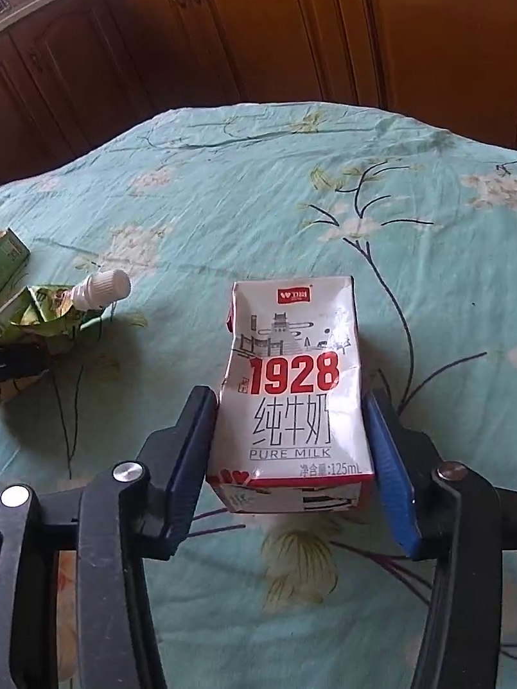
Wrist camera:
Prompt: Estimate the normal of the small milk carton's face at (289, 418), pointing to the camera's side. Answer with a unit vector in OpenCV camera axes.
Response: (-0.14, -0.69, -0.71)

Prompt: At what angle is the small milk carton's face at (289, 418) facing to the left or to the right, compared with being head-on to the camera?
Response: 6° to the left

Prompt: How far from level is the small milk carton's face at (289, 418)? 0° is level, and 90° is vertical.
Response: 14°

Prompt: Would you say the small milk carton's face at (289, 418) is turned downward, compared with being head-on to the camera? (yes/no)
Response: no

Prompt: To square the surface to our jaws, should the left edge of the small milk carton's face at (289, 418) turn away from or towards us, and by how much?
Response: turn it 6° towards us

